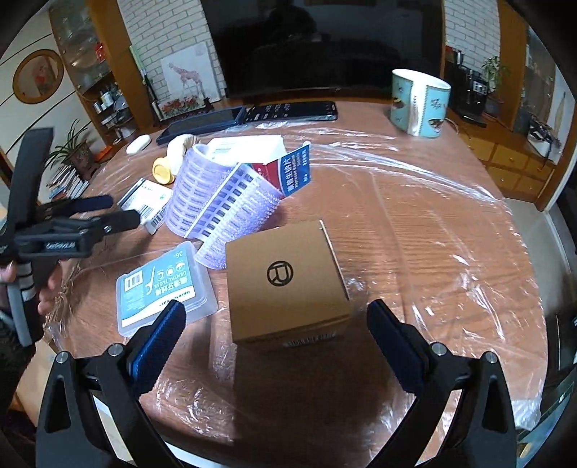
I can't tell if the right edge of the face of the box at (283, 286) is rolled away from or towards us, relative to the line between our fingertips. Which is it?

Towards

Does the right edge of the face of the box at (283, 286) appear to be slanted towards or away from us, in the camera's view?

Towards

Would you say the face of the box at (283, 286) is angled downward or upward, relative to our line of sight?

Up

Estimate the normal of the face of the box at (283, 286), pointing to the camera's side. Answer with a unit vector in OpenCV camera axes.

[-0.16, -0.58, -0.80]

